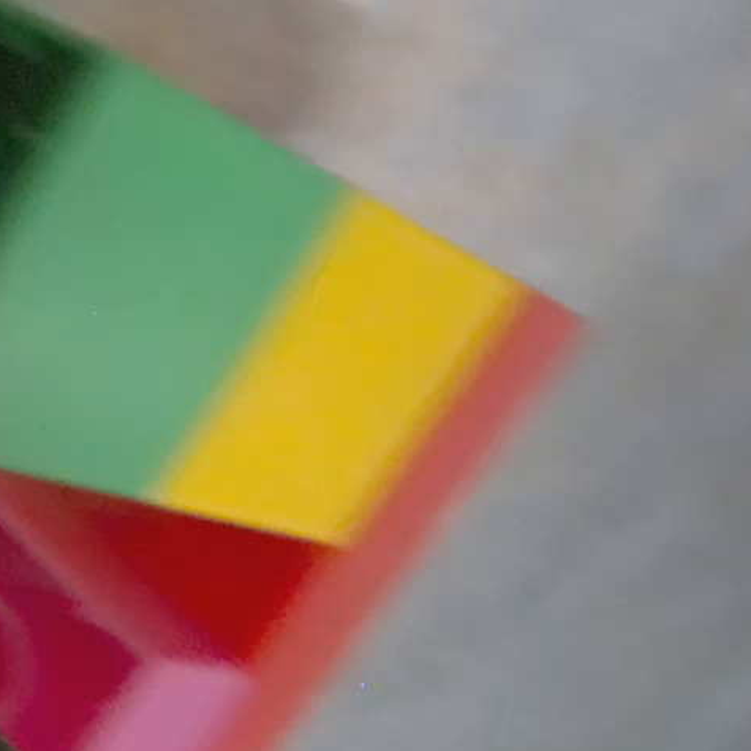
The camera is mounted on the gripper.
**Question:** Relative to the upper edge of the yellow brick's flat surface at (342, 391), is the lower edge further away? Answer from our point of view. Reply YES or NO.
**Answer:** YES

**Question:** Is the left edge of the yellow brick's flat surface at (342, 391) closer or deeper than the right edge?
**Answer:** Closer

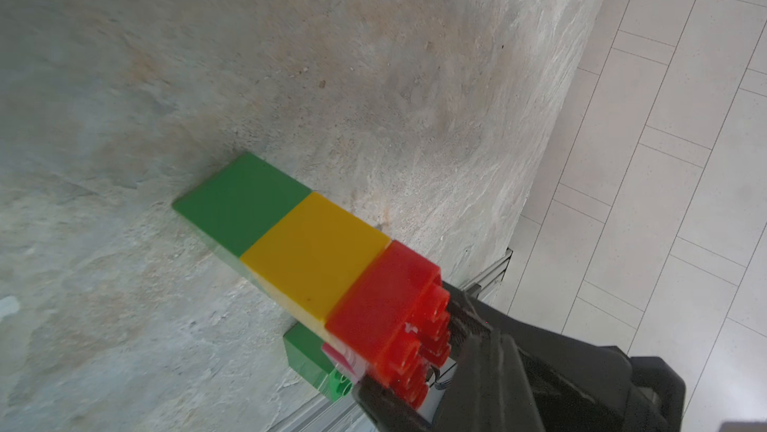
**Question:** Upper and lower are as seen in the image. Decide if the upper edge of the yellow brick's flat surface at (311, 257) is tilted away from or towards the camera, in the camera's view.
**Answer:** Away

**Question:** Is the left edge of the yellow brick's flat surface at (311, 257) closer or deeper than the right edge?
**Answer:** Deeper

